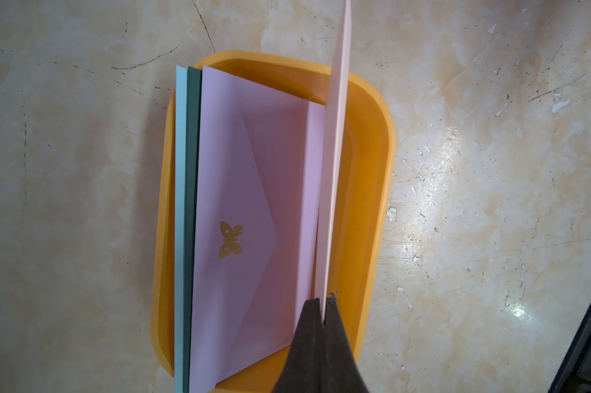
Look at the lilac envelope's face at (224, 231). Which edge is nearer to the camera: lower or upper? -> Upper.
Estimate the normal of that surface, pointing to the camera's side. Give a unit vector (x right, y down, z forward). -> x=0.39, y=0.15, z=-0.91
